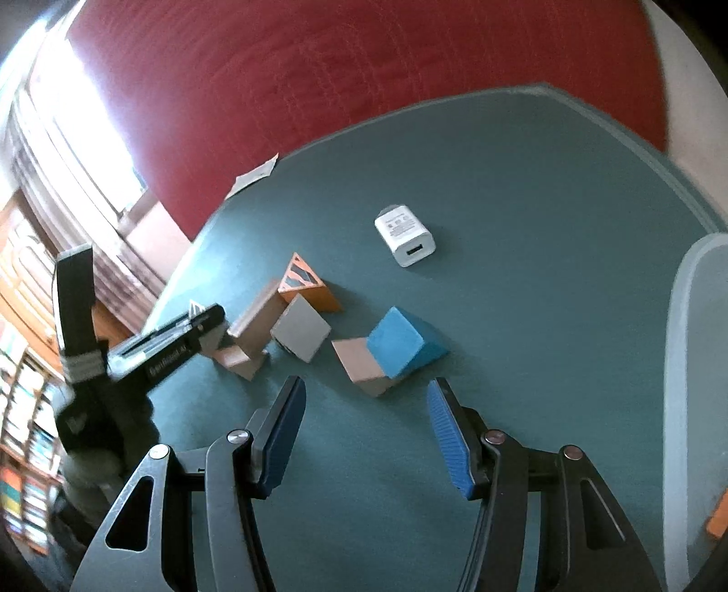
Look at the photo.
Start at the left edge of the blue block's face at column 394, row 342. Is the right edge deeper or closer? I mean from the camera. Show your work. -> Normal (right, down, forward): (-0.63, -0.26, -0.73)
Result: Closer
